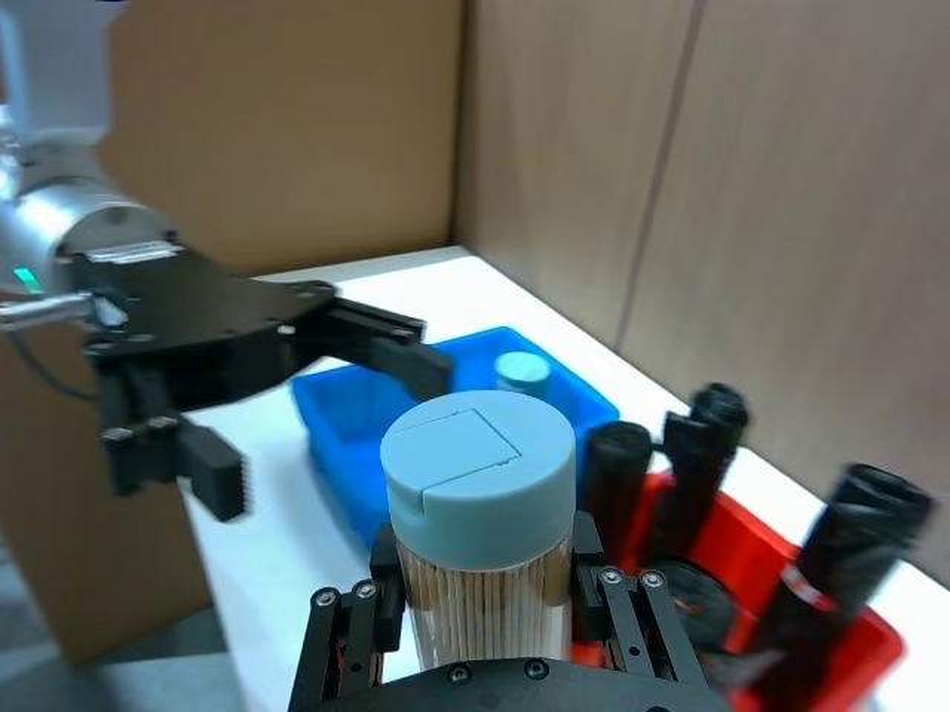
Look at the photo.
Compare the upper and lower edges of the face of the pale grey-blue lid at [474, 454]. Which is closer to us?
Lower
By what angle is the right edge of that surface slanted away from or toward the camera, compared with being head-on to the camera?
Toward by 7 degrees
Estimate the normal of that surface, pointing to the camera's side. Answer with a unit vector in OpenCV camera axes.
x=-0.08, y=-0.89, z=-0.46
